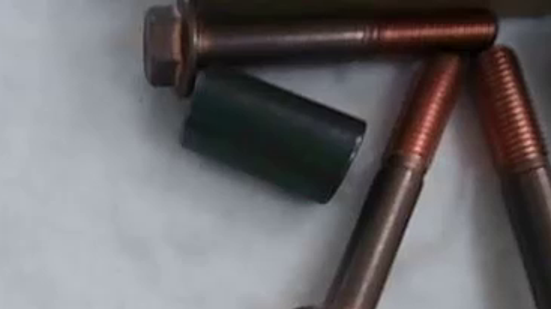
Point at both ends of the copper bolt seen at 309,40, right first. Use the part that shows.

496,32 and 144,48

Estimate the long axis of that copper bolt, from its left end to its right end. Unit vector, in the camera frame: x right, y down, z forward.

(0.94, -0.02, 0.34)

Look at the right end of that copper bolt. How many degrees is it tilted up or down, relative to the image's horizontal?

Up by 3 degrees

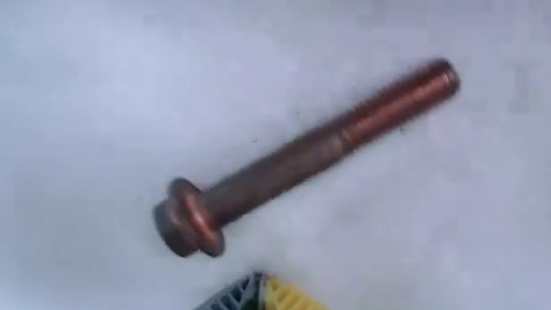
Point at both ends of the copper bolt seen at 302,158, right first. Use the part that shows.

455,70 and 161,238

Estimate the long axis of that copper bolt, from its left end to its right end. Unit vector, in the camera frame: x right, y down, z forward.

(0.86, -0.49, -0.13)

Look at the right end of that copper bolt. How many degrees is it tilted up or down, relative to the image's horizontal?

Up by 30 degrees

